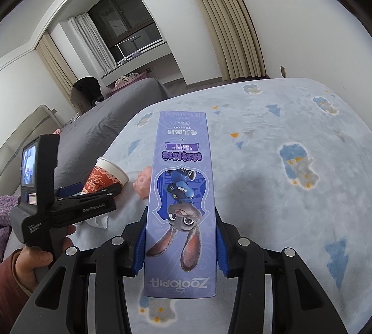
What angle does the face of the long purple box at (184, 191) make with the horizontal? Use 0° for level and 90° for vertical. 27°
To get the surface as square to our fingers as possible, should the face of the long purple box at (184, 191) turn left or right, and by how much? turn it 1° right
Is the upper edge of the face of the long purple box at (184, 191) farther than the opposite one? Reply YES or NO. YES
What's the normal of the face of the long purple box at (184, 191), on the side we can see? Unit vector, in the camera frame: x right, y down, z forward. x=0.02, y=-0.46, z=-0.89
